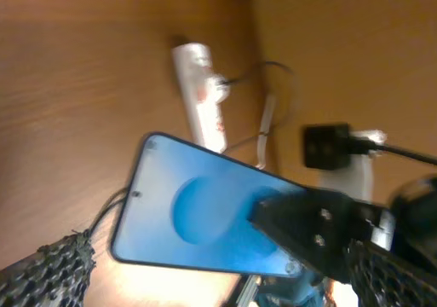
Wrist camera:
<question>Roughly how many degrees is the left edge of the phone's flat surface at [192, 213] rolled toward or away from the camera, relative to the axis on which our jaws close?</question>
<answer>35° toward</answer>
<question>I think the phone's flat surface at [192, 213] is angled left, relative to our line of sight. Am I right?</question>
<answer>Nope</answer>
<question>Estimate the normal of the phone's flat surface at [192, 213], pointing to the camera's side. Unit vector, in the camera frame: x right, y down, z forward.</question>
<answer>[0.55, 0.02, -0.83]</answer>
